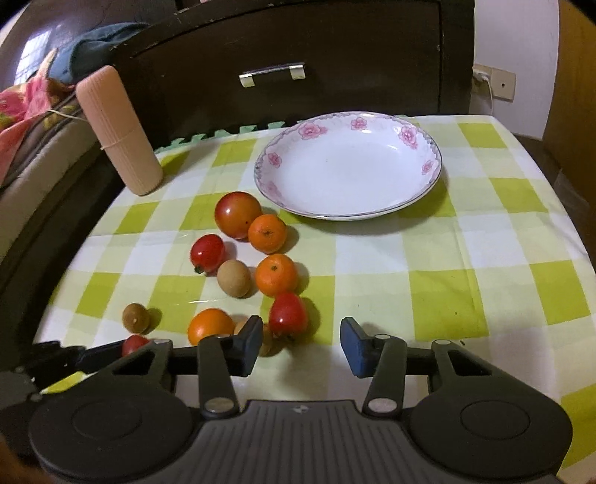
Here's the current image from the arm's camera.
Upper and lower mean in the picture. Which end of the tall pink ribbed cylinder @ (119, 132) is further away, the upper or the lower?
lower
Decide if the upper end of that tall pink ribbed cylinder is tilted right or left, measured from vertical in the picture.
left
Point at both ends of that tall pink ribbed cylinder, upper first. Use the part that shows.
(93, 72) and (151, 191)
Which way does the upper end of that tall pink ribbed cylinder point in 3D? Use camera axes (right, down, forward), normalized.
[-0.13, -0.65, -0.75]
